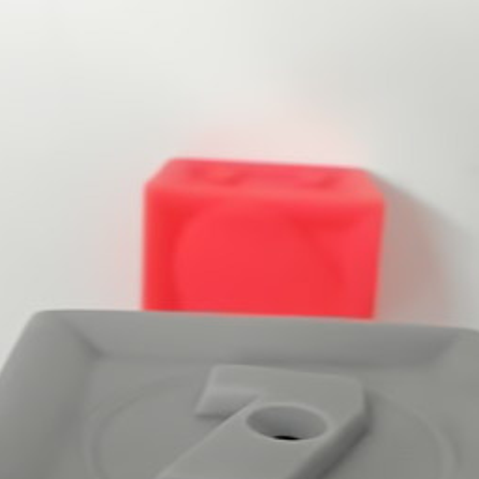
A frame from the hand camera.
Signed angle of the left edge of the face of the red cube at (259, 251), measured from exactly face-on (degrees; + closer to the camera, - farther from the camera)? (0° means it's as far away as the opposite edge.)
-1
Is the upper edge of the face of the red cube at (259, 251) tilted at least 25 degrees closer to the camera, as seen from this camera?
Nope
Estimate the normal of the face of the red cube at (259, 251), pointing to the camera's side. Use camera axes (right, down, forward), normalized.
x=-0.04, y=0.27, z=-0.96
